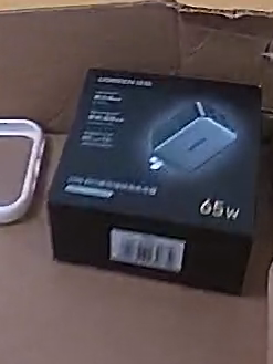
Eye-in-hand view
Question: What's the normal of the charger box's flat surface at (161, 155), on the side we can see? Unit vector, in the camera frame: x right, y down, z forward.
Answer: [0.00, -0.67, -0.74]

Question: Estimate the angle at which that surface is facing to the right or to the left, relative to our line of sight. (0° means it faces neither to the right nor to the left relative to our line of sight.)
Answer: right by 1°

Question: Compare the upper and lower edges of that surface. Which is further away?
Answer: upper

